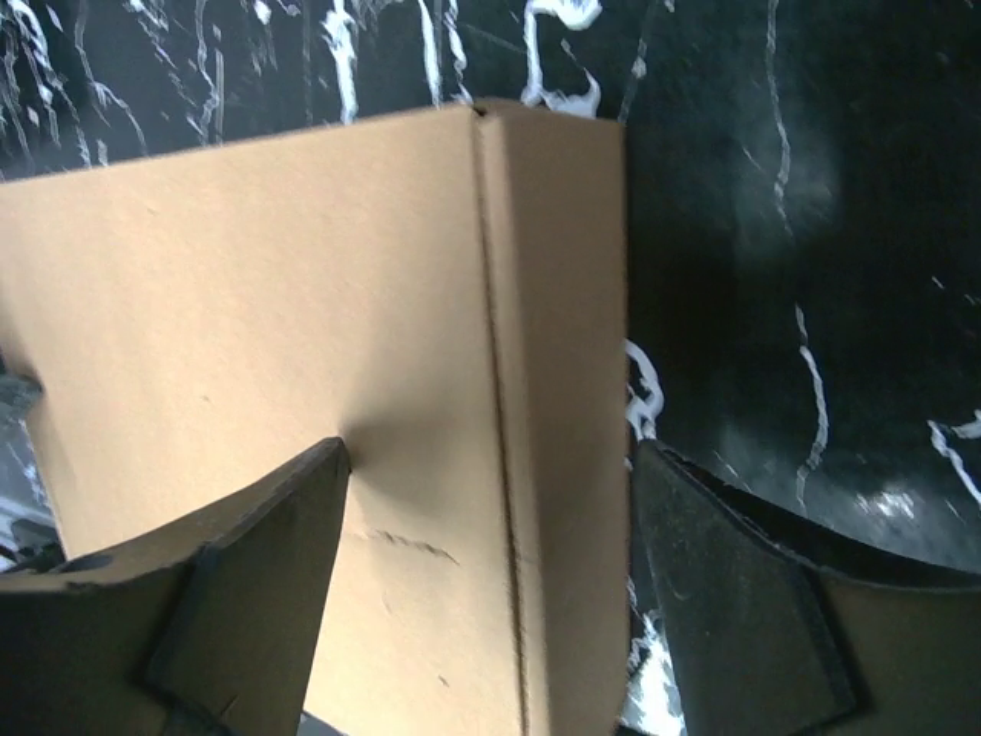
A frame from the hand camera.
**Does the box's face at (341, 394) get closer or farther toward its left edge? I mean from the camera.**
Farther.

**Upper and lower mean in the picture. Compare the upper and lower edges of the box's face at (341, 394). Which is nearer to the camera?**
The upper edge.

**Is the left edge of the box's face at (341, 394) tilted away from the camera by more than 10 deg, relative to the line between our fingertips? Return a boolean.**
True

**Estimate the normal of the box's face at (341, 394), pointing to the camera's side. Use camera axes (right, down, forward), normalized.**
[-0.54, 0.28, -0.79]

